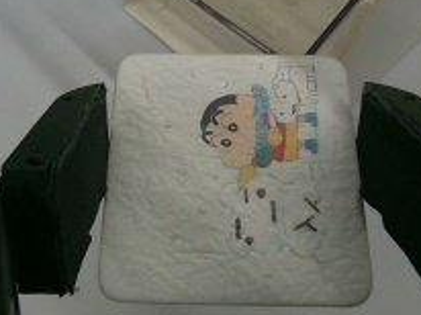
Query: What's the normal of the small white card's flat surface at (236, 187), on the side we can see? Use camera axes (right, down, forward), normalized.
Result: x=-0.01, y=-0.24, z=-0.97
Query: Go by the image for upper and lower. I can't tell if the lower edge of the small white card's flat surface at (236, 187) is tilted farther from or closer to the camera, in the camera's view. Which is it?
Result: Closer to the camera
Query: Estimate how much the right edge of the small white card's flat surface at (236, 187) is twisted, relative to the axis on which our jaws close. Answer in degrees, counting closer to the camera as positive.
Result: 3
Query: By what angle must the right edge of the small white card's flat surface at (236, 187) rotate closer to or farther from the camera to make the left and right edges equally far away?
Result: Turn it 3° closer to the camera
